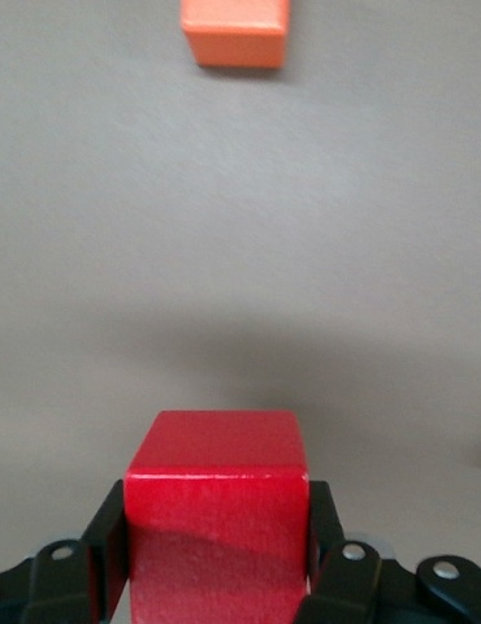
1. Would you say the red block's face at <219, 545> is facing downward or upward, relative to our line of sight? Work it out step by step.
Normal (right, down, forward): x=-0.02, y=0.10, z=-1.00
Result: down
